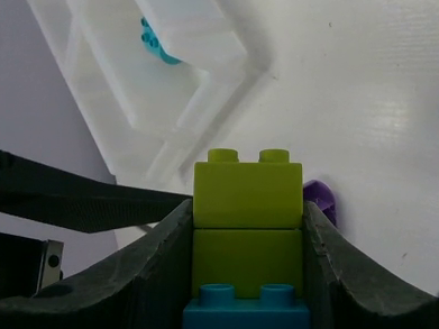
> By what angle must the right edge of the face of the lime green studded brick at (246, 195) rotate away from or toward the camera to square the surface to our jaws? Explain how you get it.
Normal (right, down, forward): (-0.04, -0.18, -0.98)
Line between the fingertips: (0.99, 0.00, -0.12)
Result: turn it 4 degrees toward the camera
